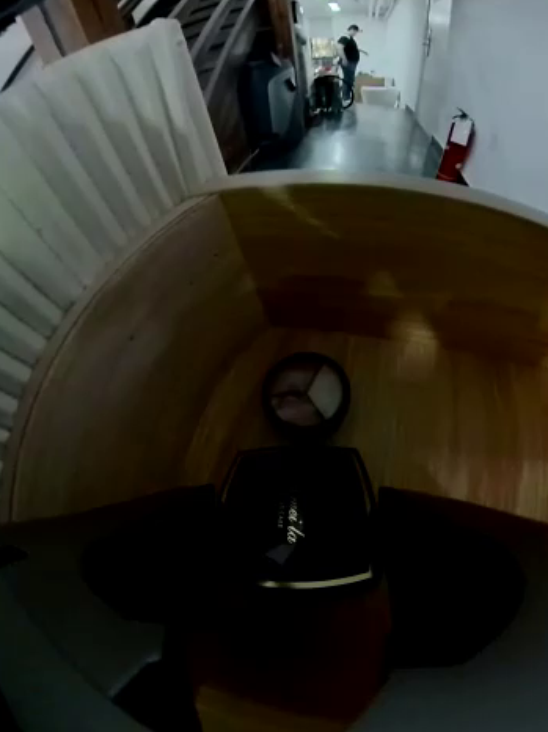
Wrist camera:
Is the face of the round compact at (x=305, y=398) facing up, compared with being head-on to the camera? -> Yes
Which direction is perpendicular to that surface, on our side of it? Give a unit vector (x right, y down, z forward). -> x=-0.19, y=-0.44, z=-0.88
